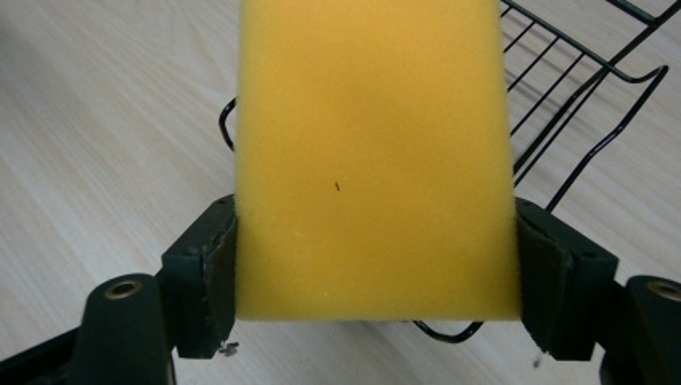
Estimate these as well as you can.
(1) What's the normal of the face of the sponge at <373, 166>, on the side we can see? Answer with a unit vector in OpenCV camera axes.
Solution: x=0.00, y=-0.08, z=-1.00
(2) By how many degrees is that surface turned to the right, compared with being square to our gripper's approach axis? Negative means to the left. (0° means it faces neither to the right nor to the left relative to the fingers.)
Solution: -1
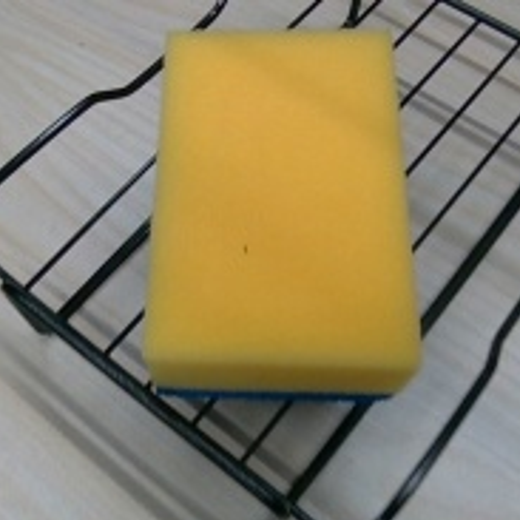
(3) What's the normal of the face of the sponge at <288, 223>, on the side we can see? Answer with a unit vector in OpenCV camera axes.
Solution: x=0.02, y=-0.47, z=-0.88
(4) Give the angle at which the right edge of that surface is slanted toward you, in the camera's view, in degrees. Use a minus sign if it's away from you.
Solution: -4
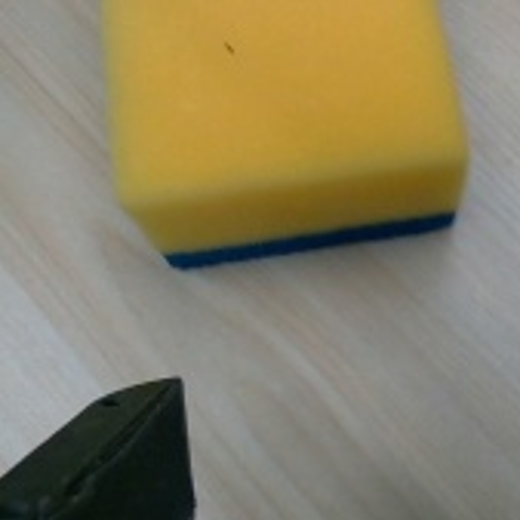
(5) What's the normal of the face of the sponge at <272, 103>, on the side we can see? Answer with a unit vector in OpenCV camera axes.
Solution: x=-0.18, y=-0.34, z=-0.92
